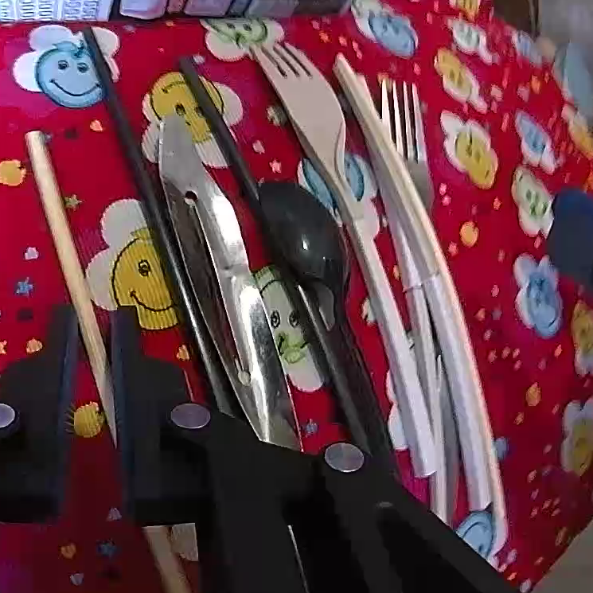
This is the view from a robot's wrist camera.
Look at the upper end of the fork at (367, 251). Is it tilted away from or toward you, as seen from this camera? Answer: Away.
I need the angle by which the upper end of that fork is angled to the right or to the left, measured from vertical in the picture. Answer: 19 degrees left.
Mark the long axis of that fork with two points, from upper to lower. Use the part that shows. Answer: (274, 35) and (424, 477)
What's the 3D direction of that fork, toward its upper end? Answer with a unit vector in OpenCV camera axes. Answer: x=-0.30, y=-0.95, z=0.12
